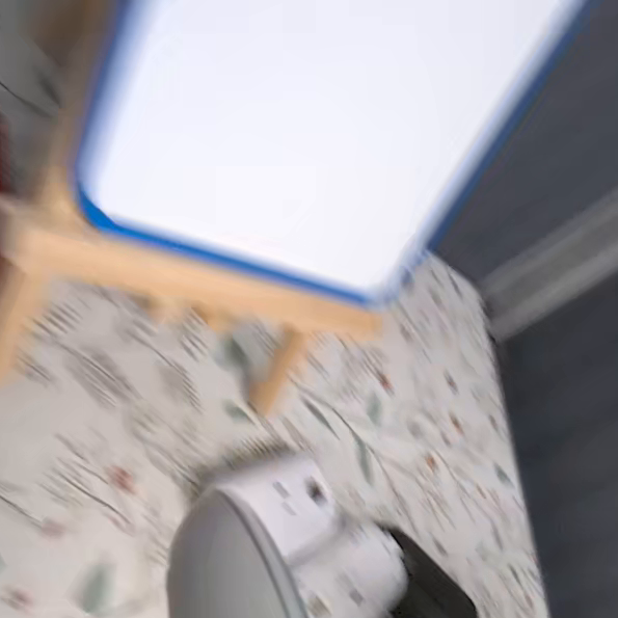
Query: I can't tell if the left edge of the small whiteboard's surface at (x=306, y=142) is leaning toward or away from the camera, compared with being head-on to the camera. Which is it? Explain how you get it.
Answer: Normal (right, down, forward): [0.56, 0.58, -0.59]
Result: Toward
